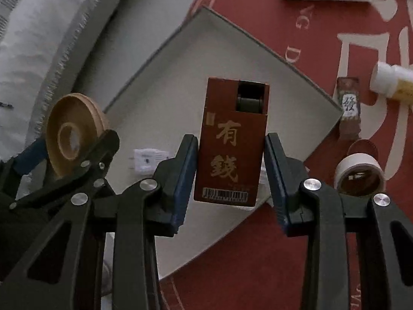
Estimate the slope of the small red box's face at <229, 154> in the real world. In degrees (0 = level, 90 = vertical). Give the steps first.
Normal (right, down, forward): [-0.15, 0.19, -0.97]
Up: [-0.36, -0.06, -0.93]
Result: 19 deg.

